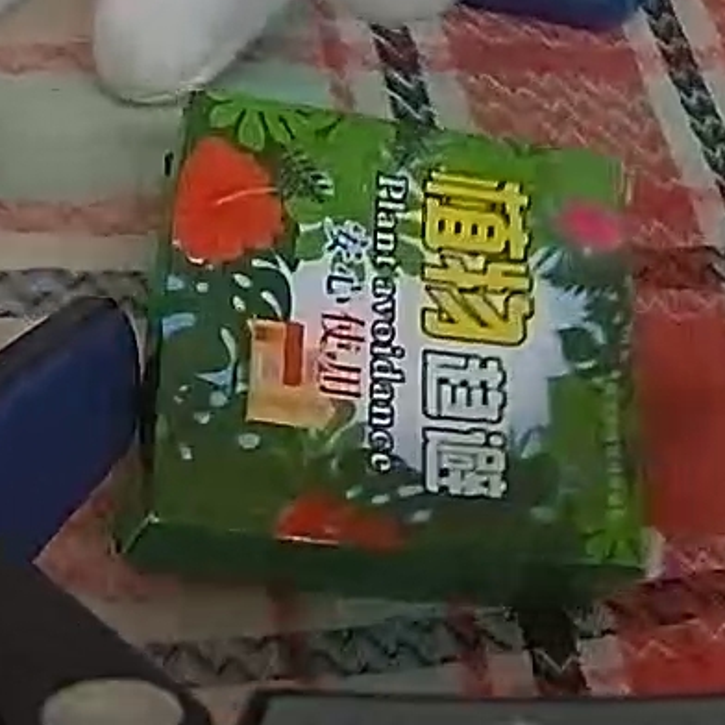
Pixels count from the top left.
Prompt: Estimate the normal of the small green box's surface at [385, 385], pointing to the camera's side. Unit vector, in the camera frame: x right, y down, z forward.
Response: [0.22, -0.31, -0.93]

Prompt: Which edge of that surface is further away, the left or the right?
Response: the right edge

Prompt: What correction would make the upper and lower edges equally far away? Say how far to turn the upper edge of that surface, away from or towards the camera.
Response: turn it towards the camera by 18 degrees

